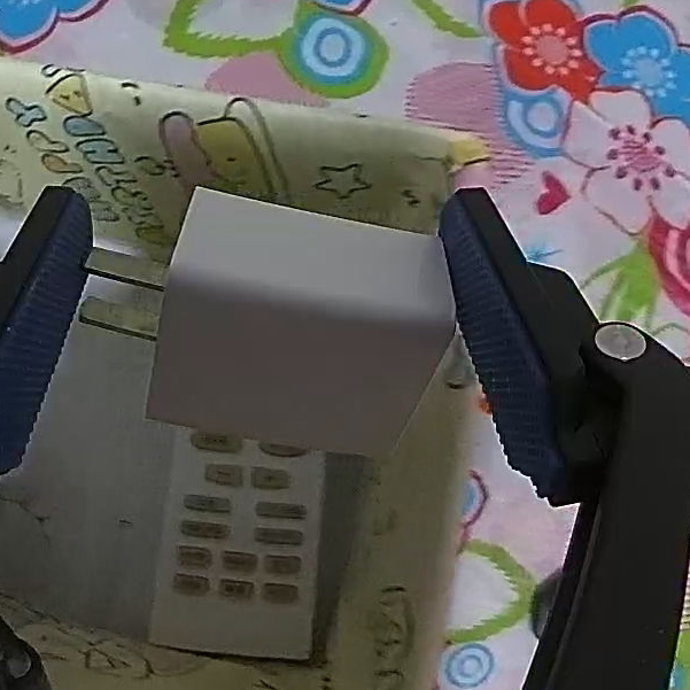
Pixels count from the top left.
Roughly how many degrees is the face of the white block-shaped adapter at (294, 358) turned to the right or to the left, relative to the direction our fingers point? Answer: Left by 4°
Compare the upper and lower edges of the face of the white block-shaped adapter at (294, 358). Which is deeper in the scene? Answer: Lower
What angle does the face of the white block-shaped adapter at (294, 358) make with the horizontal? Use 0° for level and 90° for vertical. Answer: 61°
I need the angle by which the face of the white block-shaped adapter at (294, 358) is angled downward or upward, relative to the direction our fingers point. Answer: Down by 5°
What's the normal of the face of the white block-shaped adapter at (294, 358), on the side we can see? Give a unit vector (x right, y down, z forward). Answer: [0.02, 0.72, -0.70]
